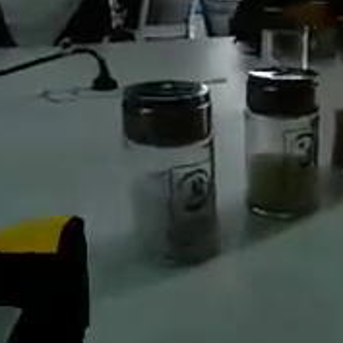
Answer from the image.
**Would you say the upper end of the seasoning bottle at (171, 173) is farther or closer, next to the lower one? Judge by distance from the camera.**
Closer

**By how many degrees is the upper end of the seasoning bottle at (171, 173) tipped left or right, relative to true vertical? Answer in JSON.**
{"direction": "right", "degrees": 1}

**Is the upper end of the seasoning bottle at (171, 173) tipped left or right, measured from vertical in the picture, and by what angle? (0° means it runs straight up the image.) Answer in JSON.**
{"direction": "left", "degrees": 3}

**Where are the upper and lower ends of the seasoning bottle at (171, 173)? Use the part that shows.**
(169, 82) and (177, 263)

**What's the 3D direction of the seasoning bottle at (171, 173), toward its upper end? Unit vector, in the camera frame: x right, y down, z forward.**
(-0.02, -0.93, -0.37)

